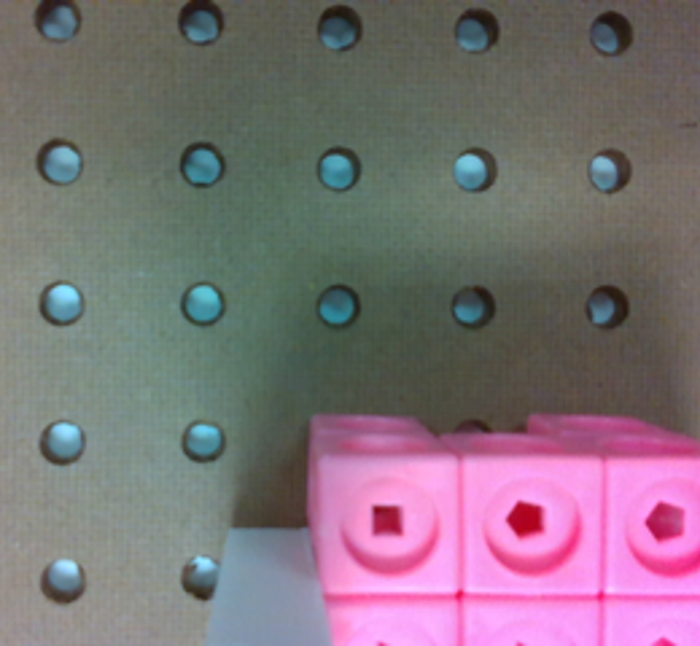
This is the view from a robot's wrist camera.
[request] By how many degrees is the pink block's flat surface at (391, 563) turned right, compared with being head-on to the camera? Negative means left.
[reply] 7
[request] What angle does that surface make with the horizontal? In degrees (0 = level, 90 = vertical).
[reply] 4°.
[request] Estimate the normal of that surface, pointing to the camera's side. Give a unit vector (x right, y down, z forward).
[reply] (0.07, -0.01, -1.00)
